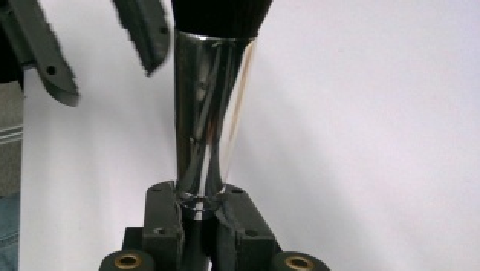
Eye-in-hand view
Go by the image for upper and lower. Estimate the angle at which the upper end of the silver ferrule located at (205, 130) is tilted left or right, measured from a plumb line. right by 7 degrees
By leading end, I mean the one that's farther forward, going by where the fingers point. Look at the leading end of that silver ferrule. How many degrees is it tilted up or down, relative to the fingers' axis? down by 68 degrees
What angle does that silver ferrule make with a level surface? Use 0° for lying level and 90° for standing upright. 73 degrees
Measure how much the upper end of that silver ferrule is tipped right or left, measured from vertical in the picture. right by 4 degrees
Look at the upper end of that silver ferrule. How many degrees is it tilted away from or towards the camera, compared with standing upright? away by 16 degrees
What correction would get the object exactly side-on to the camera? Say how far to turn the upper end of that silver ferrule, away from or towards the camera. turn it away from the camera by 33 degrees
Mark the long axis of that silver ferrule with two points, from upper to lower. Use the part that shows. (213, 32) and (198, 220)
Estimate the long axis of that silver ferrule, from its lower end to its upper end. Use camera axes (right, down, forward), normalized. [0.12, -0.85, -0.51]
